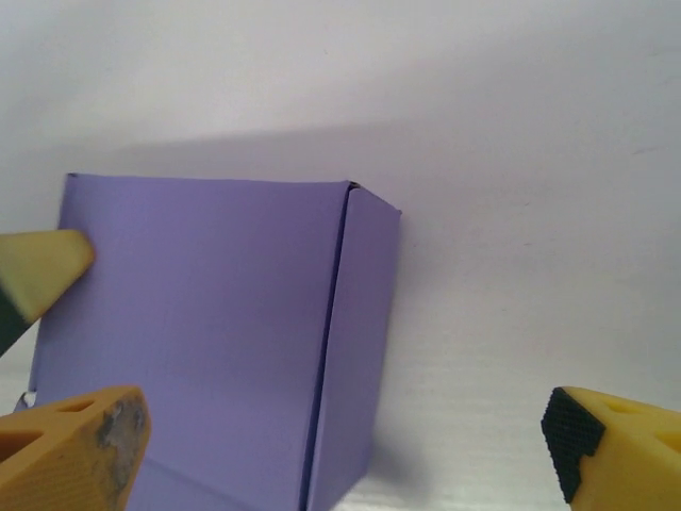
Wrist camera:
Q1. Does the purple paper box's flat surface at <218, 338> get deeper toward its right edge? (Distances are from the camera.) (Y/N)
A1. N

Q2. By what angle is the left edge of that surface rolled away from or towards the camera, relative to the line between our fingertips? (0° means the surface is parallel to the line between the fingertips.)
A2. Away by 26 degrees

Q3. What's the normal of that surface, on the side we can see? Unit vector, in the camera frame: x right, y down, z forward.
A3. x=-0.45, y=-0.10, z=-0.89

